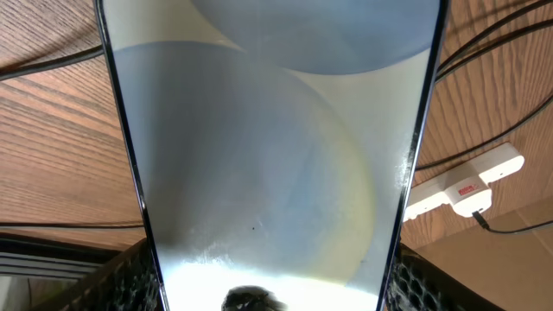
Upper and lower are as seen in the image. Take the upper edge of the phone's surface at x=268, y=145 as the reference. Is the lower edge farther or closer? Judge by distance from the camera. farther
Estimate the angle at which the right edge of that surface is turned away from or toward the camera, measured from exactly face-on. toward by 4 deg
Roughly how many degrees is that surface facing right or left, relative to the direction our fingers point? left by 1 deg
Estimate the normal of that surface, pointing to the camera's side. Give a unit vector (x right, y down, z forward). x=-0.03, y=0.38, z=-0.92
